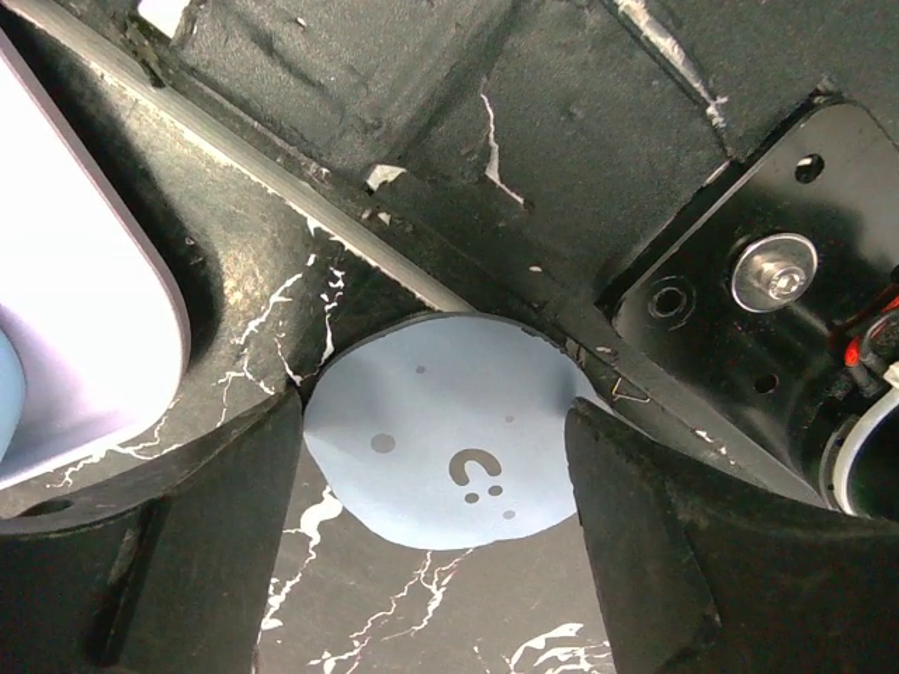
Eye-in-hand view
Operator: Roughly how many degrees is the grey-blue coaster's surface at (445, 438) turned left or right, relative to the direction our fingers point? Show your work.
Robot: Normal (right, down, forward): [0.02, 0.46, -0.89]
Fingers: [0.00, -0.76, 0.65]
Result: right by 1 deg
